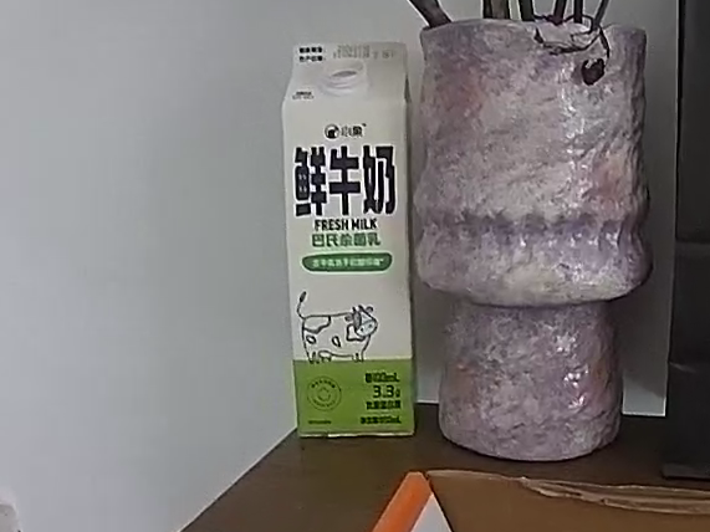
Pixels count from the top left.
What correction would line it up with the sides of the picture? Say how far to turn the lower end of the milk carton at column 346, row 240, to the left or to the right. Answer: turn it 2° left
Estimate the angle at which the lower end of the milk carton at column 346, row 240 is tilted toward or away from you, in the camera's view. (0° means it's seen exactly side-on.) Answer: 8° away
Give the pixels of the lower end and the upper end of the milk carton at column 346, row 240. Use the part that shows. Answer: column 356, row 436 and column 343, row 44
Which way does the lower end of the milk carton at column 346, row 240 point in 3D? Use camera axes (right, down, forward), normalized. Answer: x=0.04, y=0.99, z=0.16
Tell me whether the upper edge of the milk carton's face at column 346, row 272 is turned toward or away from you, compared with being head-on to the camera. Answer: toward
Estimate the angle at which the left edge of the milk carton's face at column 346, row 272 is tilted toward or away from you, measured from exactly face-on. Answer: 7° away
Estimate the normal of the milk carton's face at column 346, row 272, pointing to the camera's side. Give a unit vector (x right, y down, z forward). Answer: x=-0.11, y=0.17, z=-0.98
